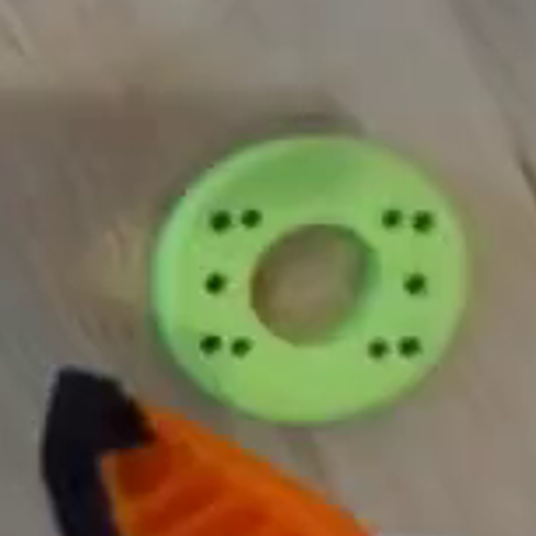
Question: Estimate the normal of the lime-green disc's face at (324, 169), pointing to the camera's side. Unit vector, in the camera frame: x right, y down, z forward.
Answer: [0.26, 0.13, -0.96]

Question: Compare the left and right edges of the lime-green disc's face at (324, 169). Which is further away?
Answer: right

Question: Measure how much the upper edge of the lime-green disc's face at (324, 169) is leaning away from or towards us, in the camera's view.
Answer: 4 degrees towards

